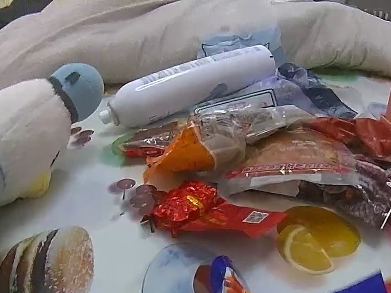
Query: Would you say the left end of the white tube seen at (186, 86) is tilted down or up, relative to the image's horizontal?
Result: Down.
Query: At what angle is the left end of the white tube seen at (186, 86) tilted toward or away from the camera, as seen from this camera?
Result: 21 degrees toward.
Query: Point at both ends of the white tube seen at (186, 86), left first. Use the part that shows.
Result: (102, 123) and (273, 58)
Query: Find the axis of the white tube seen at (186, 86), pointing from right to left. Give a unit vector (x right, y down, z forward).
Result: [-0.87, 0.39, -0.31]
